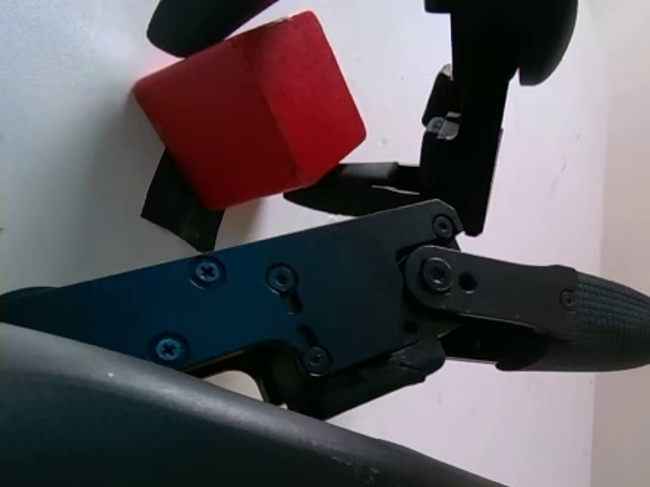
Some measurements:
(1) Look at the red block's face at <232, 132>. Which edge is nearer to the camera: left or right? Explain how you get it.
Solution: Normal (right, down, forward): x=-0.47, y=0.50, z=-0.73
Result: the right edge
